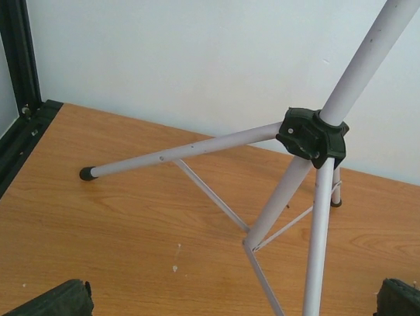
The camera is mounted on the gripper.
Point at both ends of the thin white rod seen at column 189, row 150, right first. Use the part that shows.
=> column 283, row 129 and column 91, row 173
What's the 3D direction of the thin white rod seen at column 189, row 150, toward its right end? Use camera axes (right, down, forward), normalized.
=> [0.78, -0.16, -0.61]
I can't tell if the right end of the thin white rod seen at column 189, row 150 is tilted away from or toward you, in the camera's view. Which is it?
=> Toward.
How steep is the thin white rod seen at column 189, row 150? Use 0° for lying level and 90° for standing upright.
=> 44°.
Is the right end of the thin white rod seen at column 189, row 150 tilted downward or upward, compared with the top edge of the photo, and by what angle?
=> Up by 13°.
